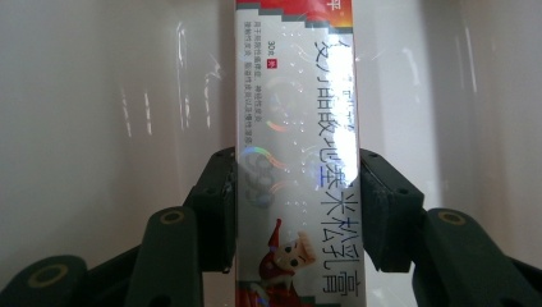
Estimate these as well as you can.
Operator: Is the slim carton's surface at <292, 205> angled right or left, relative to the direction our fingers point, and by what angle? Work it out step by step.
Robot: Normal (right, down, forward): [-0.07, -0.15, -0.99]
Fingers: [-0.01, -0.31, 0.95]
Result: 5 degrees left
